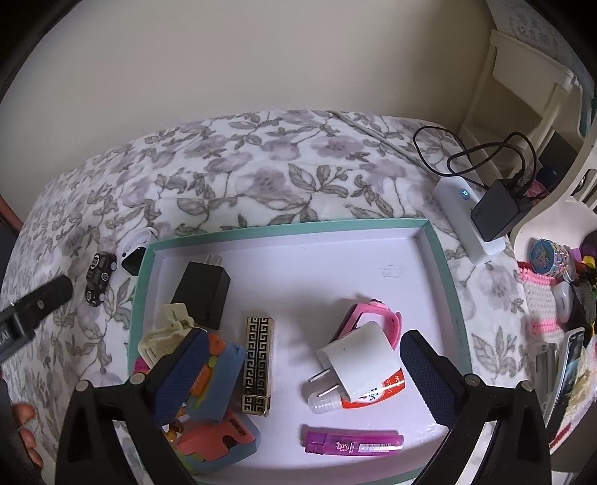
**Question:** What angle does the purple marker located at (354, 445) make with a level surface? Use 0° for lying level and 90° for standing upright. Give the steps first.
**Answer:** Ends: right (403, 444); left (305, 440)
Axis, left to right (right, down, forward): x=0.98, y=0.14, z=-0.12
Up: x=-0.04, y=-0.52, z=-0.85
Result: 0°

